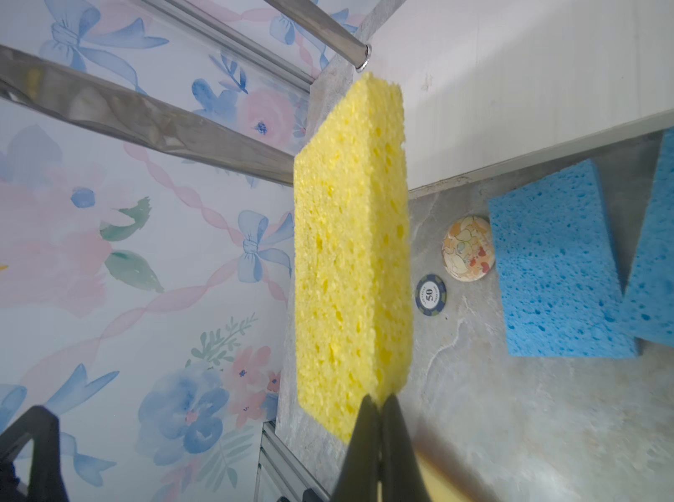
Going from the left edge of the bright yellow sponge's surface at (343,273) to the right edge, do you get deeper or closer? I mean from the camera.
closer
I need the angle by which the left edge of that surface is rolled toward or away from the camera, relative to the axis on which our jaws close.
away by 56 degrees
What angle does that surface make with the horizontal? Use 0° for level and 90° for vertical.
9 degrees
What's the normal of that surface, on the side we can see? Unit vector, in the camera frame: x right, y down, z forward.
(-0.90, -0.03, -0.43)
